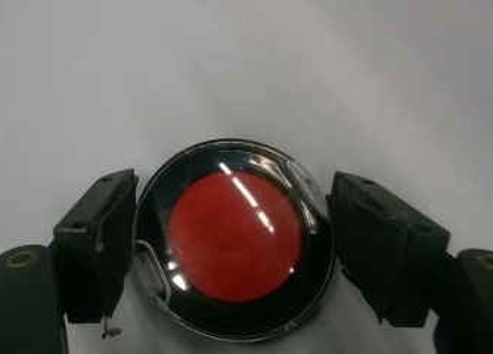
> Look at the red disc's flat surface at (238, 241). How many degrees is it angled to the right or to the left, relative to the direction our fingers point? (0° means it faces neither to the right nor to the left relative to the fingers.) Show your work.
Normal (right, down, forward): [0.14, -0.37, -0.92]
Fingers: [-0.14, -0.31, 0.94]
Result: 0 degrees
